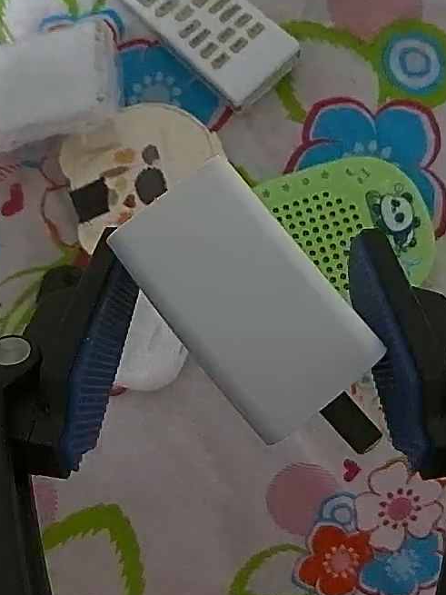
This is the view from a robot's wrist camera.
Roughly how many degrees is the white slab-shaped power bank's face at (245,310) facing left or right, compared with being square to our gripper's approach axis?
3° left
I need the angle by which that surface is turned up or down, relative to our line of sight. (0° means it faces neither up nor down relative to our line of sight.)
1° down
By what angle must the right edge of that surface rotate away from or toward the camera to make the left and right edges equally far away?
turn it 2° away from the camera
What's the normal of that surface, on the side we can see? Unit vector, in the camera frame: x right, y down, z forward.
[-0.08, -0.01, -1.00]
